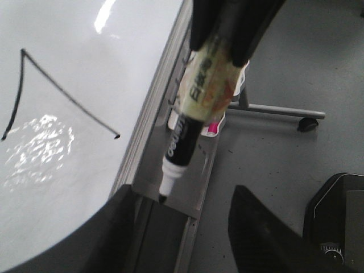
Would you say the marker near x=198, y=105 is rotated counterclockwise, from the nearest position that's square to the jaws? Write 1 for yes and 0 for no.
0
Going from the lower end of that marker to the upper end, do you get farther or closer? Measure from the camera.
closer
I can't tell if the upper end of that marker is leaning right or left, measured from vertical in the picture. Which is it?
right
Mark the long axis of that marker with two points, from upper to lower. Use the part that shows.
x=241, y=0 and x=159, y=202
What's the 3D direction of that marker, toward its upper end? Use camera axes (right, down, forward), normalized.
x=0.35, y=-0.86, z=-0.39
